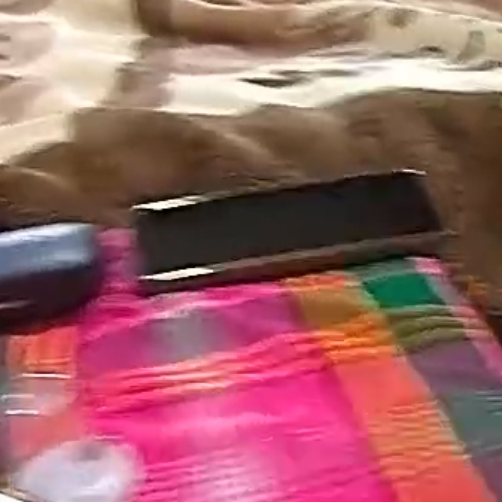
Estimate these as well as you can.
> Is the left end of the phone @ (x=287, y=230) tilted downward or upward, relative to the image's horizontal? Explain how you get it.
Ends: left (x=134, y=257); right (x=442, y=209)
Result: Downward
